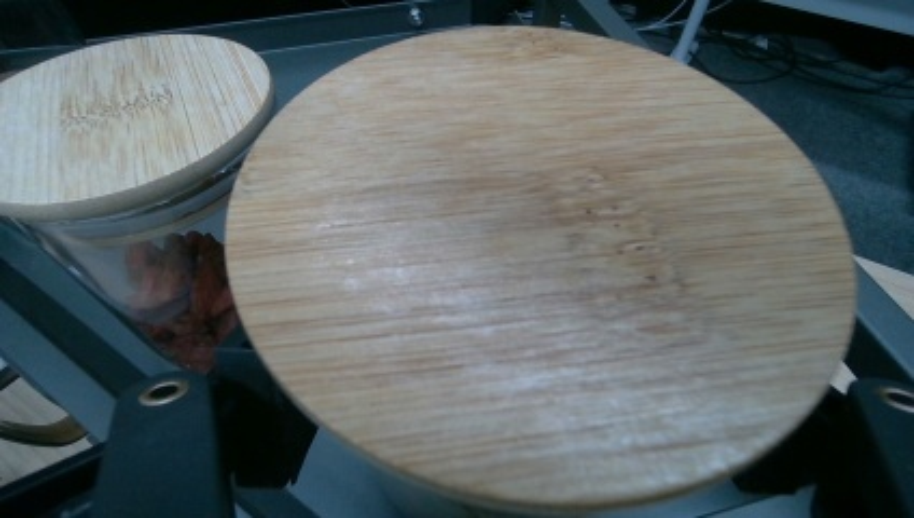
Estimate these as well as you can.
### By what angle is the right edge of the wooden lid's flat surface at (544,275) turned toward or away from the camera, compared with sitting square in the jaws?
1 degree away

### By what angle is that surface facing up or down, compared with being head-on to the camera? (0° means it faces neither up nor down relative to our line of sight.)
32 degrees up

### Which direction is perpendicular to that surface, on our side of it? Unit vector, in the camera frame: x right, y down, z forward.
[0.02, -0.55, -0.84]

